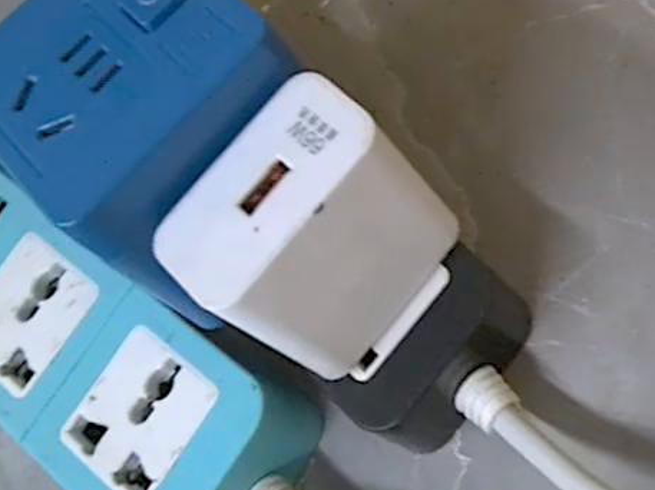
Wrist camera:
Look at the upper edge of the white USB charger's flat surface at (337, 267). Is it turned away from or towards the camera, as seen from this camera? towards the camera
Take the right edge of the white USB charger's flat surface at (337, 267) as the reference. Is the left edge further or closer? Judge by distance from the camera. closer
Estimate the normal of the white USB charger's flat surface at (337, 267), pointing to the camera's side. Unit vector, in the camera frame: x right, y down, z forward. [0.51, 0.54, -0.67]
